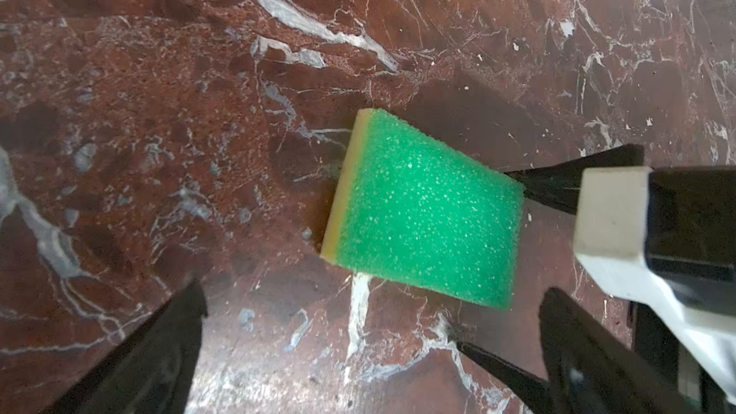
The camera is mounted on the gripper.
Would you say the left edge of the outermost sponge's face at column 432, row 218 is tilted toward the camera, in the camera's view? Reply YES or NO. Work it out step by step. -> Normal (right, down, forward): (0.51, 0.11, -0.85)
Result: YES
